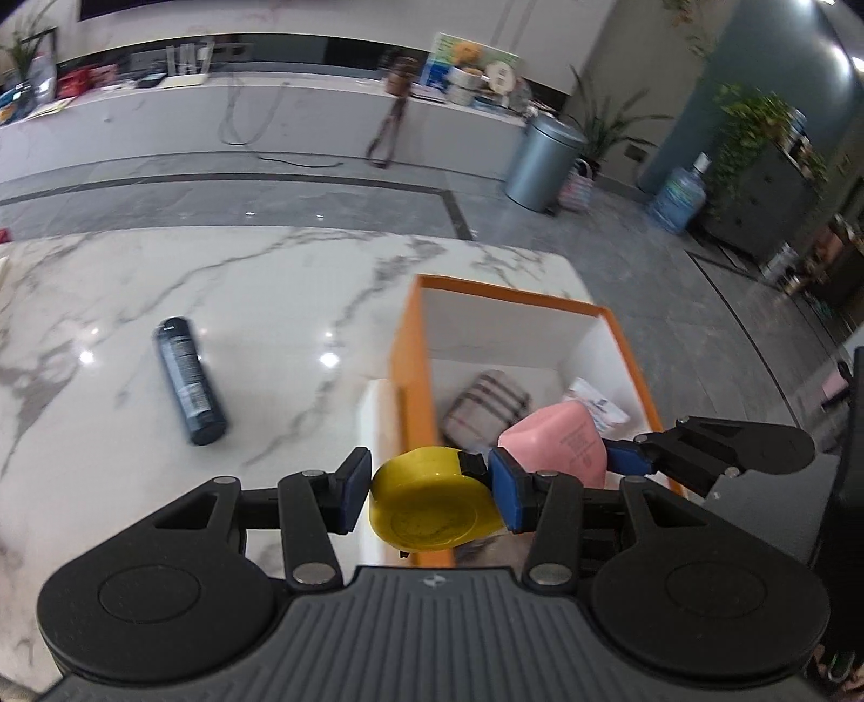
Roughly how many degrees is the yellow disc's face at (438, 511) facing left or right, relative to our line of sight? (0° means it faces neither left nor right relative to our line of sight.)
right by 4 degrees
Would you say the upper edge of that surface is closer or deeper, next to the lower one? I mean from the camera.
closer
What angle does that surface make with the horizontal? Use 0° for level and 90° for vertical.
63 degrees
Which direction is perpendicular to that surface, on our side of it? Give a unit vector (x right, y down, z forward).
(0.03, 0.38, -0.92)
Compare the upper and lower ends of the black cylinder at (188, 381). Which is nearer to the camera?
lower
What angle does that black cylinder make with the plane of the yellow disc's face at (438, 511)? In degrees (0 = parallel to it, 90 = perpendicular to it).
40 degrees
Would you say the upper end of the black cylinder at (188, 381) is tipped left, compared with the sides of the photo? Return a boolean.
true
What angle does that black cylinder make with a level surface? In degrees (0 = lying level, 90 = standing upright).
1 degree
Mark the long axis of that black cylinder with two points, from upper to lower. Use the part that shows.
(167, 319) and (213, 441)
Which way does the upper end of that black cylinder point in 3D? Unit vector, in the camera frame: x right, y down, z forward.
(-0.60, -0.70, 0.39)
